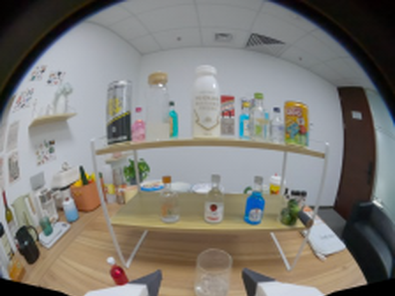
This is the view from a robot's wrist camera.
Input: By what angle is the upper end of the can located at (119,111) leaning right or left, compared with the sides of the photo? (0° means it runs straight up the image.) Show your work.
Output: Ends: upper (121,80); lower (120,142)
Result: Right by 1°
